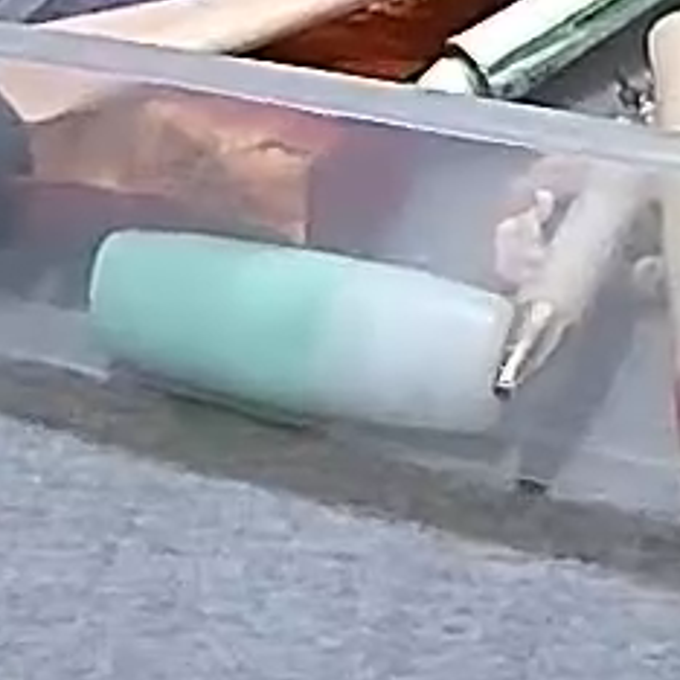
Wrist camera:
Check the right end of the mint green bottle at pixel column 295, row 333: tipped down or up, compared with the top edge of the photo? down
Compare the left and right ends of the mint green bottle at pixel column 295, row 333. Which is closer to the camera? the right end
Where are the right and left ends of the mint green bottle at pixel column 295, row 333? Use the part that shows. column 507, row 369 and column 83, row 293
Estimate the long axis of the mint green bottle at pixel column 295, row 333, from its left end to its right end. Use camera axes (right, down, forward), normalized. (0.88, 0.15, -0.46)
